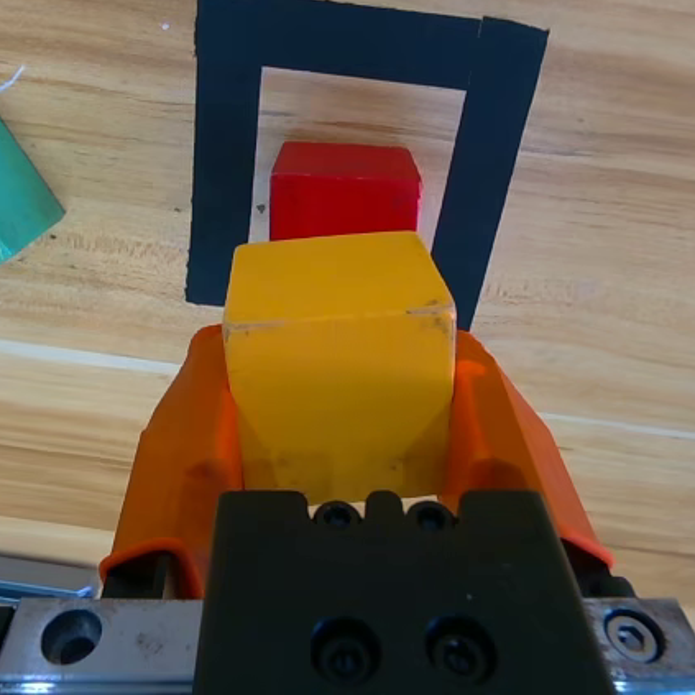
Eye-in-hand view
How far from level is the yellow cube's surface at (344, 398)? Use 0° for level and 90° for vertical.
6 degrees
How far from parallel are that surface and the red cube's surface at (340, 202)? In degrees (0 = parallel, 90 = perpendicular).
7 degrees
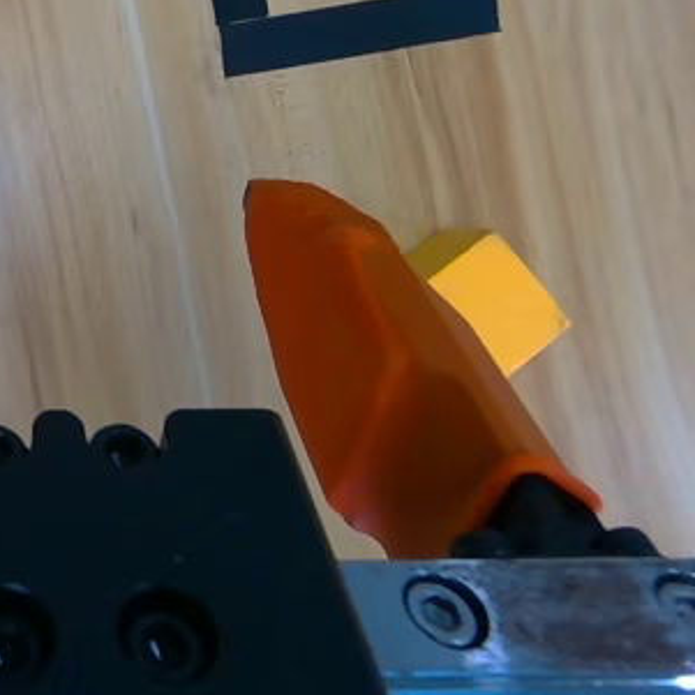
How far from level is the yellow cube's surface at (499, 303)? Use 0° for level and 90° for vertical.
1 degree
